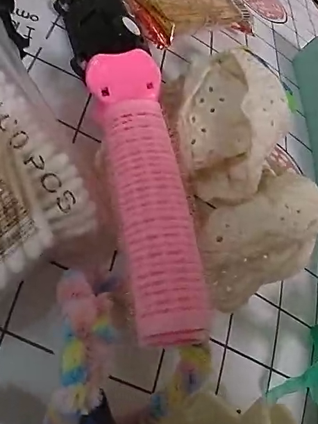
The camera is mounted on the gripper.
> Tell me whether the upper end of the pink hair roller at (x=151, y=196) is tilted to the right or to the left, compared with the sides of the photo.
To the left
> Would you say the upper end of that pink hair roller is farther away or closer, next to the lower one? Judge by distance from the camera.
Farther away
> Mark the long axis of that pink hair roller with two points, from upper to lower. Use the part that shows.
(x=114, y=50) and (x=177, y=346)
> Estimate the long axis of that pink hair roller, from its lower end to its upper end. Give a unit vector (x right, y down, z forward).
x=-0.17, y=-0.87, z=0.46
